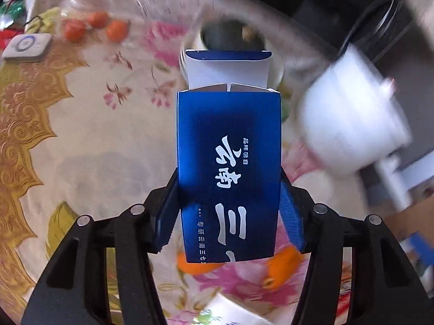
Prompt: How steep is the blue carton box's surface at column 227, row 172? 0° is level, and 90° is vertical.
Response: 34 degrees.

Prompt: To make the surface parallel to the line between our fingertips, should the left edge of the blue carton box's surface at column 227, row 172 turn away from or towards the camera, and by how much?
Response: Turn it 5 degrees away from the camera.

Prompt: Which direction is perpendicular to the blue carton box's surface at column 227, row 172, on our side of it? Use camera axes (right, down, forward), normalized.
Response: (0.04, 0.08, -1.00)

